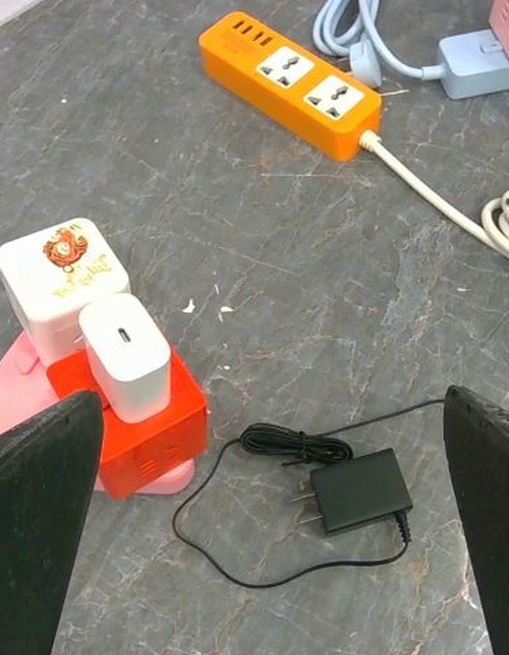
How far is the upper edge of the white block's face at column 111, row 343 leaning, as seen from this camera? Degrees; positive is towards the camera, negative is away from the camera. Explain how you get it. Normal (right, down, forward): x=0.07, y=-0.54, z=-0.84
Result: -32
